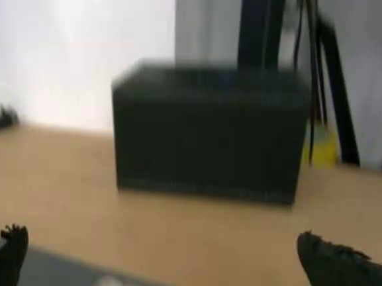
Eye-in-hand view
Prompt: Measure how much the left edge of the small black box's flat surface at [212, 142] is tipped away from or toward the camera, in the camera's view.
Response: 4 deg away from the camera

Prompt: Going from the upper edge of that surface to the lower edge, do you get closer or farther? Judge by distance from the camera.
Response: Farther

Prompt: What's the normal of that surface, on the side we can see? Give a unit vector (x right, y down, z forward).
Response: x=-0.13, y=0.29, z=-0.95

